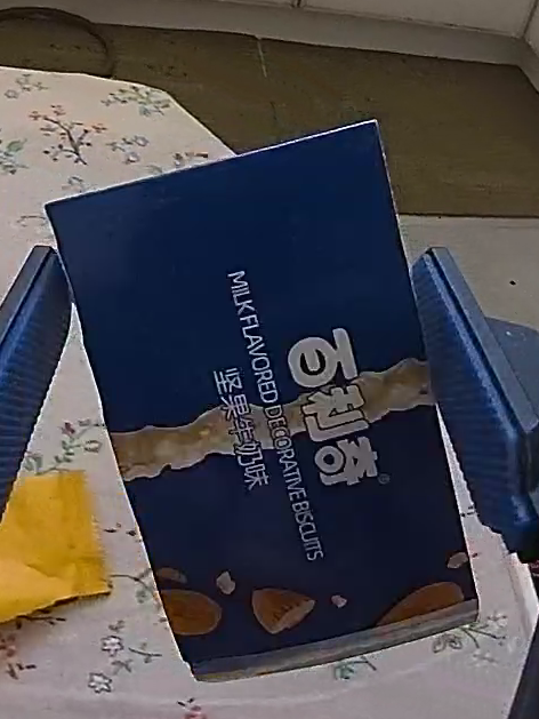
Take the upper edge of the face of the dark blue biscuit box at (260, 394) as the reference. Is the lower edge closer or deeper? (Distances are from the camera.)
deeper

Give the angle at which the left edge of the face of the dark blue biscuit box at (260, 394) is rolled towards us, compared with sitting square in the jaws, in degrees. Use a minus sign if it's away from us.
-2

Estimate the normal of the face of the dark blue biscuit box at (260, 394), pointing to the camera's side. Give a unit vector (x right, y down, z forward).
(0.01, 0.20, -0.98)

